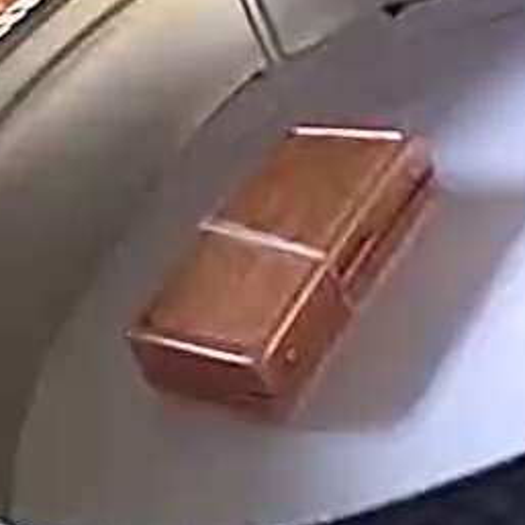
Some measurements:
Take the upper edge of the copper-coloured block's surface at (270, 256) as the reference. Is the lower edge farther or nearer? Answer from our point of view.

Nearer

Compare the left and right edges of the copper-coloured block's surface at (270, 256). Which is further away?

Left

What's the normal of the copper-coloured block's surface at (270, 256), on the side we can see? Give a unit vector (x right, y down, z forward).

(-0.37, -0.73, -0.57)

